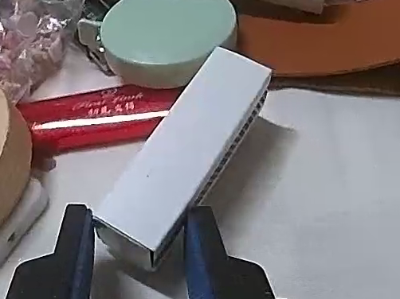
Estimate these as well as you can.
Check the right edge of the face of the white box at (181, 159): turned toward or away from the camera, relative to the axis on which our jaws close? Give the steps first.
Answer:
Normal (right, down, forward): [-0.07, -0.52, -0.85]
Line between the fingertips: [0.99, 0.00, 0.13]
Result: Toward.
